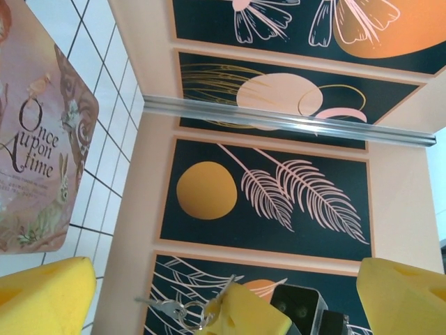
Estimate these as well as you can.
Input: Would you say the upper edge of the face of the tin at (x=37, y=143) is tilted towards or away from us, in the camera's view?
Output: towards
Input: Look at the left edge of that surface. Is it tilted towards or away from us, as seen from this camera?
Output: towards
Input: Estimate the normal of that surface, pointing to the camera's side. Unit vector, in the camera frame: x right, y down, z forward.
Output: x=0.99, y=0.13, z=0.03
